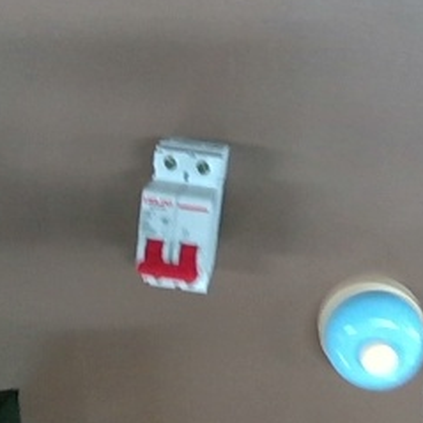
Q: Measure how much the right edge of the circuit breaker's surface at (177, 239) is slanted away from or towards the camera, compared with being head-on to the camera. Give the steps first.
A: Normal (right, down, forward): (-0.08, 0.17, -0.98)
Result: Towards by 7°
